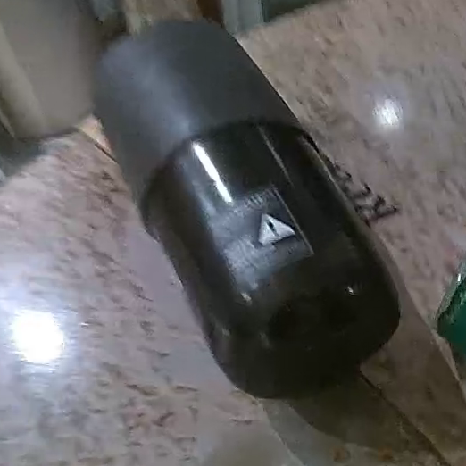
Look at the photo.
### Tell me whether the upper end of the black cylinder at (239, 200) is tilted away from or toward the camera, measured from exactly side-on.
Away from the camera

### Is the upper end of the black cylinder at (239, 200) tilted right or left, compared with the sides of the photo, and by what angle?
29 deg left

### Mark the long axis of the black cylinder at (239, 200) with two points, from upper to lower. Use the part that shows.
(138, 28) and (337, 380)

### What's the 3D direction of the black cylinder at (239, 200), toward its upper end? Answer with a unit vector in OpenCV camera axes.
[-0.39, -0.75, 0.53]

